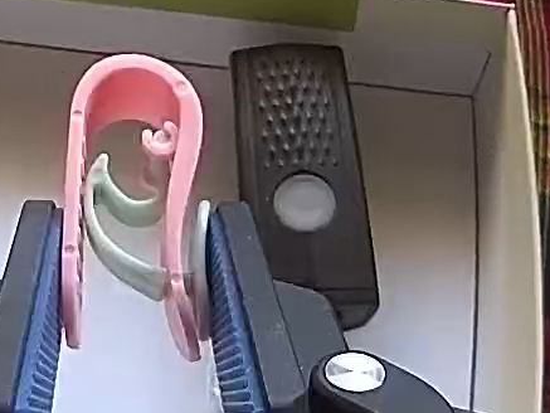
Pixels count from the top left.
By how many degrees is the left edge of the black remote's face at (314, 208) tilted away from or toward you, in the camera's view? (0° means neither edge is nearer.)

Toward by 7 degrees

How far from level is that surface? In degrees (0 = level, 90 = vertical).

2 degrees

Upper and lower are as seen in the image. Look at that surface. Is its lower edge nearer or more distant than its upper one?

Nearer

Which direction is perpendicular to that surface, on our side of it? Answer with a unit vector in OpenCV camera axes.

x=0.06, y=-0.45, z=-0.89

